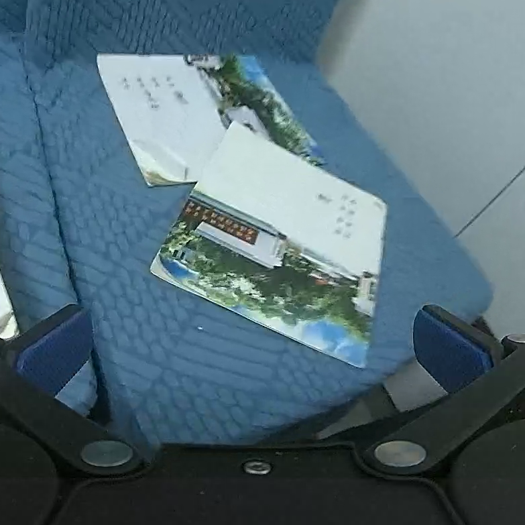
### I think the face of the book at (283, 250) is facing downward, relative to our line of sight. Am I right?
No.

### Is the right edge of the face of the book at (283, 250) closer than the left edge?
No.

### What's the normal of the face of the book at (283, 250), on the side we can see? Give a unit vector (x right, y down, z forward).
x=0.38, y=-0.53, z=-0.76

